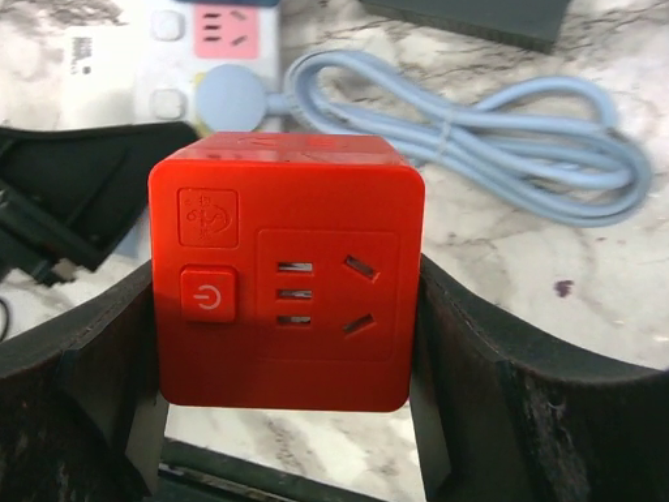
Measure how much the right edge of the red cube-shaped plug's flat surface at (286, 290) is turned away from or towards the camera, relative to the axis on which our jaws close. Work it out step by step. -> Normal (right, down, forward): [0.03, 0.34, -0.94]
Line between the fingertips: [1.00, -0.02, 0.03]
Result: 0 deg
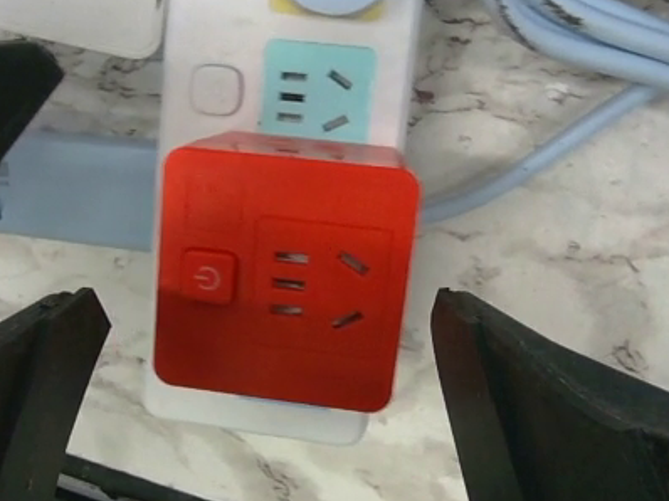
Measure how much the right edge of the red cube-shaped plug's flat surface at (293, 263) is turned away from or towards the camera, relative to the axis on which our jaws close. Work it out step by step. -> Normal (right, down, forward): [-0.04, 0.22, -0.97]
Line between the fingertips: [1.00, -0.02, 0.07]
Result: 6 deg towards
